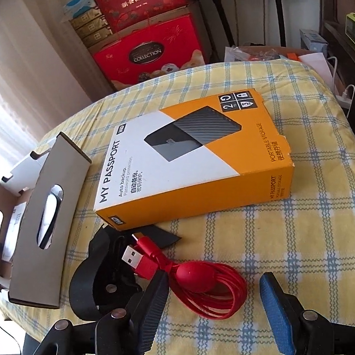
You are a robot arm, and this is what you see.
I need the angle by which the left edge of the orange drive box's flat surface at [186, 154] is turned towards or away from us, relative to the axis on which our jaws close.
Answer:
11° away
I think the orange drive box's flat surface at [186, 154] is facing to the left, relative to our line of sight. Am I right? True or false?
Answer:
true
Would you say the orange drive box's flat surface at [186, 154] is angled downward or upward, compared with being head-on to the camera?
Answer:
up
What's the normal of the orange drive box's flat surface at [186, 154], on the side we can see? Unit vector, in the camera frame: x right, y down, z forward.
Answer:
(-0.34, -0.57, -0.74)
